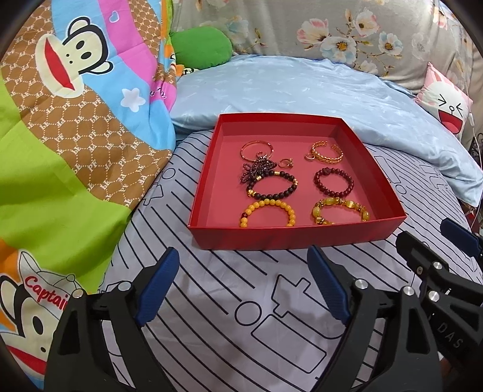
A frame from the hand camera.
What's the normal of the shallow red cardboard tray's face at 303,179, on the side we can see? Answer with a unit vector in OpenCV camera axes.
x=-0.06, y=-0.65, z=-0.75

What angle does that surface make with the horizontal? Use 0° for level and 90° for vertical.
0 degrees

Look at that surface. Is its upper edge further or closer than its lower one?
Further

